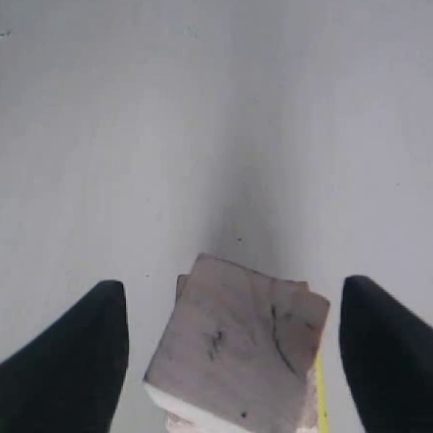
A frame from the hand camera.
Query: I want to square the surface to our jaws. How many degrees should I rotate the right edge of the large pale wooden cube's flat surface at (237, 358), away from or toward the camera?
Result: Turn it 1 degree toward the camera.
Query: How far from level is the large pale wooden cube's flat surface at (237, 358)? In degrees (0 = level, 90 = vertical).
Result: 1 degree.
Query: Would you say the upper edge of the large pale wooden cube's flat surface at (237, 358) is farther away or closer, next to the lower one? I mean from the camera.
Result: Farther away.
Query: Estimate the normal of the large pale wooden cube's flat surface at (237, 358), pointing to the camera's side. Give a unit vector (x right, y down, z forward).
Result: x=0.02, y=-0.46, z=-0.89
